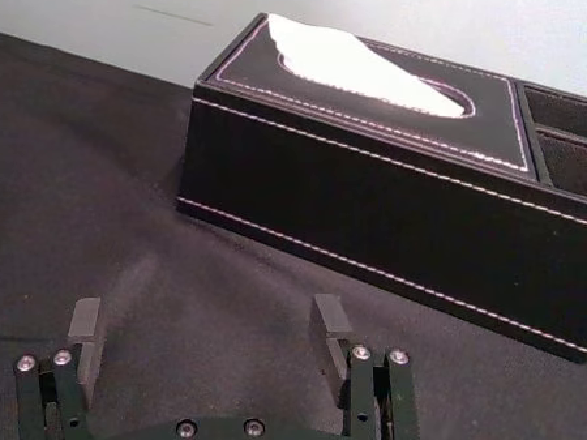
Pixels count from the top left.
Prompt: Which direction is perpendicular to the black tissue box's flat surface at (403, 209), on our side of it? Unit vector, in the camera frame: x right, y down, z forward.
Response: [-0.24, 0.61, -0.76]

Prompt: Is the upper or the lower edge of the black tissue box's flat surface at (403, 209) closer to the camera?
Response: Upper

